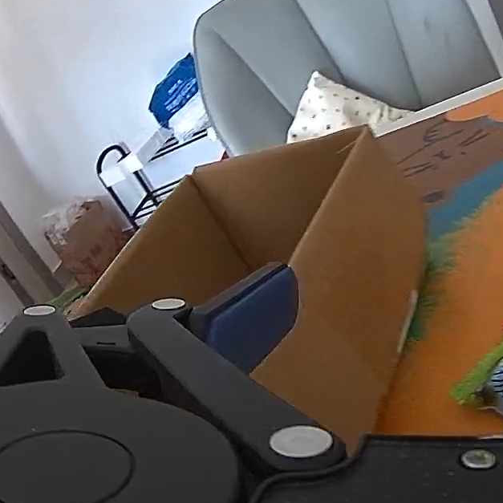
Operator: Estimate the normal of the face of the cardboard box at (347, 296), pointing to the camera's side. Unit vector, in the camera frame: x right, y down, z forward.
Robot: [0.67, -0.20, -0.71]
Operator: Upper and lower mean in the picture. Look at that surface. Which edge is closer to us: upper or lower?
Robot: Lower
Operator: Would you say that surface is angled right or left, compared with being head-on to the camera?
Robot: Right
